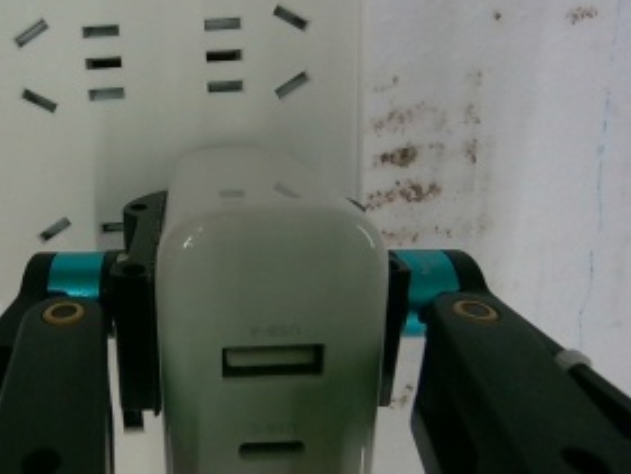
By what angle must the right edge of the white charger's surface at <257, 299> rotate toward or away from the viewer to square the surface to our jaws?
Turn it toward the viewer by 2°.
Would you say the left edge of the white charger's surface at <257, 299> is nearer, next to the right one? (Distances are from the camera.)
Yep.
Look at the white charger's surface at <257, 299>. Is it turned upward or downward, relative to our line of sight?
Down.
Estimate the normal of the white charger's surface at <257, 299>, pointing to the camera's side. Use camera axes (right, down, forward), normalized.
(0.28, 0.32, -0.91)
